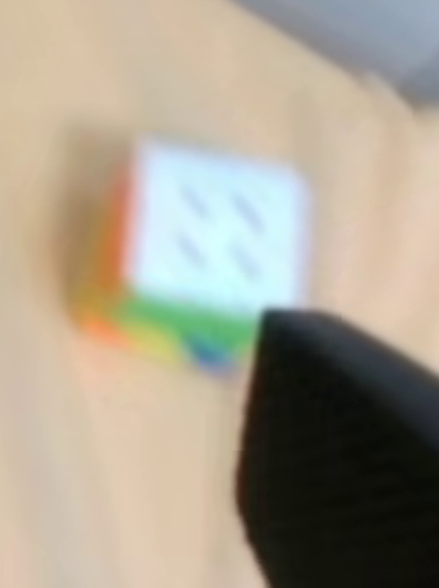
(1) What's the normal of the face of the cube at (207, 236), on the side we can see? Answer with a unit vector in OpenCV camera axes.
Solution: x=0.34, y=-0.34, z=-0.88
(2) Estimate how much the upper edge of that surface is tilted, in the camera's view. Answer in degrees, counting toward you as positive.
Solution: -23
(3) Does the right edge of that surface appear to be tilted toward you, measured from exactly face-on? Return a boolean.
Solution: False
